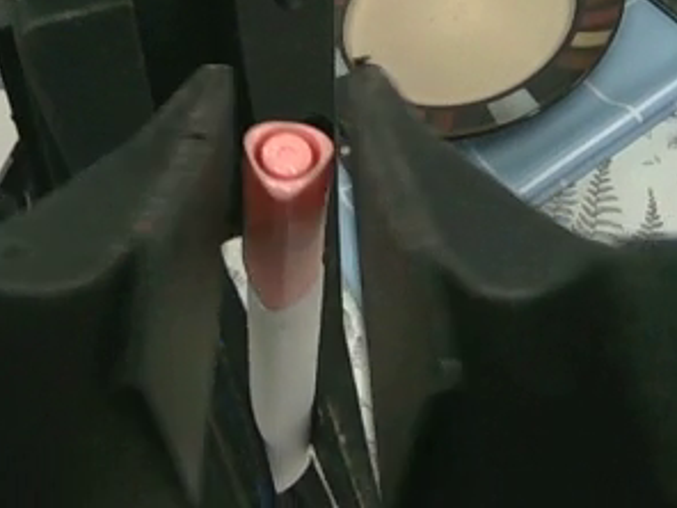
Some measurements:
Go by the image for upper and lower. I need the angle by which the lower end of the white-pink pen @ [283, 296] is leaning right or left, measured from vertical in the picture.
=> 2° left
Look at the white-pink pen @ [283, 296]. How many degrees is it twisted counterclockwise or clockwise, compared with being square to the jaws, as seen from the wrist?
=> 2° clockwise
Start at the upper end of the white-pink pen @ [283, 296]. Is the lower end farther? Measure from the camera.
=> yes
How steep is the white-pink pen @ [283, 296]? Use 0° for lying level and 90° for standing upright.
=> 71°
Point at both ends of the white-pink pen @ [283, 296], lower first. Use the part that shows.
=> [277, 490] and [289, 124]
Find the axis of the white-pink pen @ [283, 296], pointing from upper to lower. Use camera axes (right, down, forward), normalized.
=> x=-0.06, y=0.52, z=0.85
